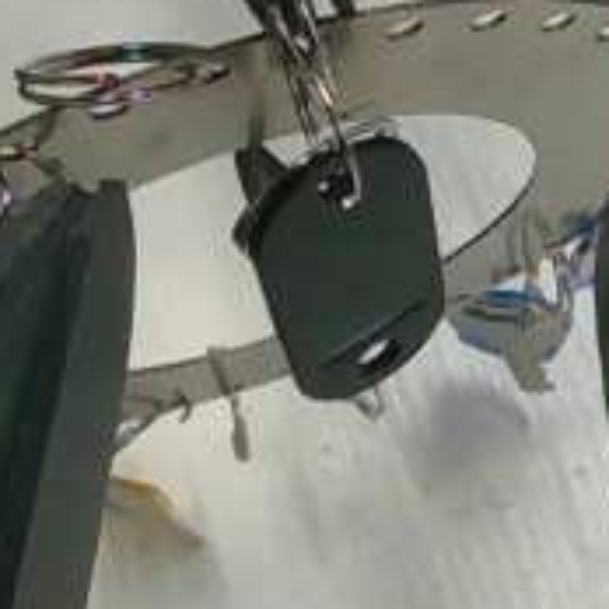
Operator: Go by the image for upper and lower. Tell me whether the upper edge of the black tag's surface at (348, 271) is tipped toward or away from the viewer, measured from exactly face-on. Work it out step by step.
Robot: Normal (right, down, forward): [0.43, 0.61, -0.66]
Result: Toward the viewer
